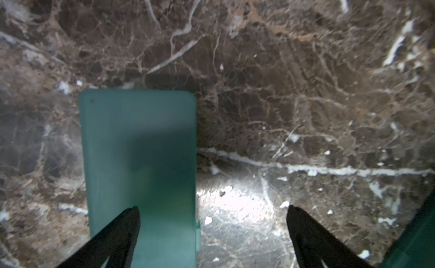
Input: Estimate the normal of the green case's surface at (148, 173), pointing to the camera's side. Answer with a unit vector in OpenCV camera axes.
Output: x=0.13, y=0.16, z=-0.98
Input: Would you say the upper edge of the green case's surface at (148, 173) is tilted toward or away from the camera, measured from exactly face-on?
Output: toward
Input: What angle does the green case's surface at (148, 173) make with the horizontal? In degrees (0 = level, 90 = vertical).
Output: 1 degree
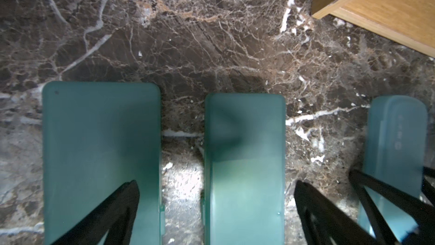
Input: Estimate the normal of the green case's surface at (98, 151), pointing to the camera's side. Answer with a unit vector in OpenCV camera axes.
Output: x=0.22, y=0.11, z=-0.97
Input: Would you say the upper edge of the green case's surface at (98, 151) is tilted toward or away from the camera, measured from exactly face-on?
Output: toward
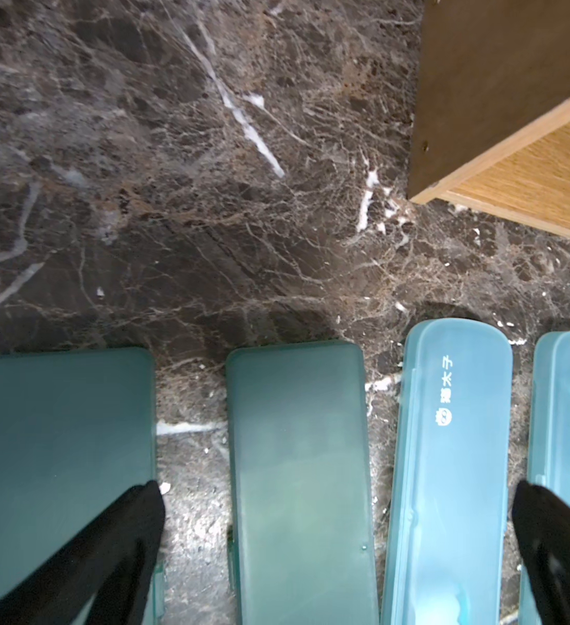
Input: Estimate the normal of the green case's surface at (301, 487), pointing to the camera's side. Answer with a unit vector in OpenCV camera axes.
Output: x=0.17, y=-0.06, z=-0.98
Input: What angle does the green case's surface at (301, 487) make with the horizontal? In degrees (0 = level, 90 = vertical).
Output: 2 degrees
